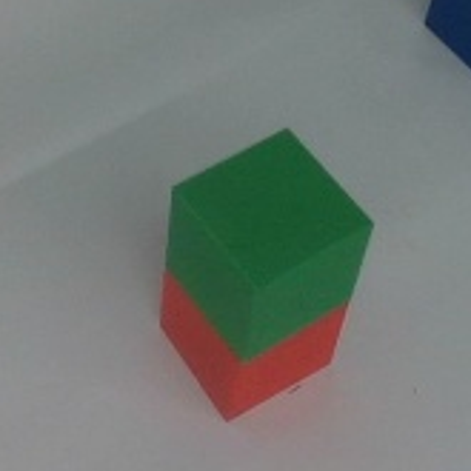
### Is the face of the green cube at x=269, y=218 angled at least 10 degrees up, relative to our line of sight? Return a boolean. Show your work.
Normal (right, down, forward): x=0.04, y=-0.49, z=-0.87
Result: true

